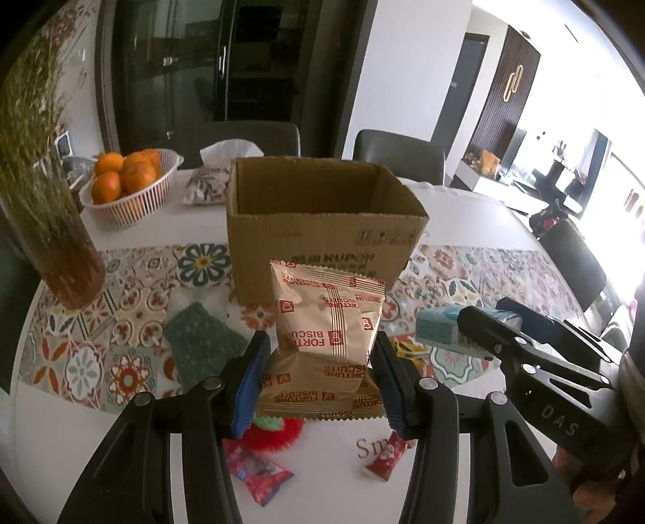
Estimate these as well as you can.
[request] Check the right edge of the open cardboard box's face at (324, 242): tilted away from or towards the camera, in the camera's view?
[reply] Away from the camera.
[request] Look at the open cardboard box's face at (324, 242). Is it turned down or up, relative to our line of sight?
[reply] Down.
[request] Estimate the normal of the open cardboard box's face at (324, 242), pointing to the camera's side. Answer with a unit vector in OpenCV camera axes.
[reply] x=0.21, y=0.74, z=-0.64
